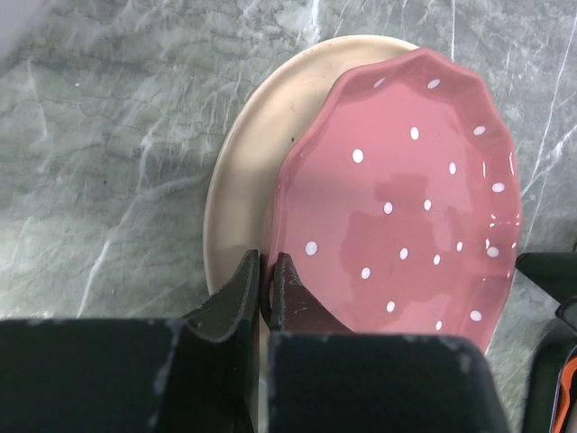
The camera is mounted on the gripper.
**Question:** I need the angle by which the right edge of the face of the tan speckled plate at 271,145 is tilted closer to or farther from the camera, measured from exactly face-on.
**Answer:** 24° farther

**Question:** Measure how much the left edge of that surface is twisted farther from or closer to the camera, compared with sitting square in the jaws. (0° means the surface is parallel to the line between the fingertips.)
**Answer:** 27° closer

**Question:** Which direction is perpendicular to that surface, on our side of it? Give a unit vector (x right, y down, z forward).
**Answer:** [0.45, 0.07, -0.89]

